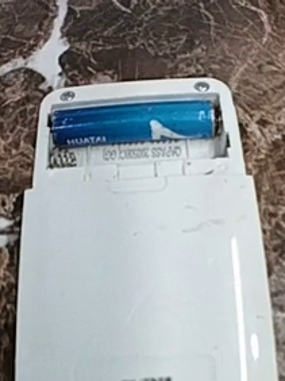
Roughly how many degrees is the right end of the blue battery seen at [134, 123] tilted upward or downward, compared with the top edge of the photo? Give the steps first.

Ends: right [216, 119]; left [52, 130]
Result: up by 4°

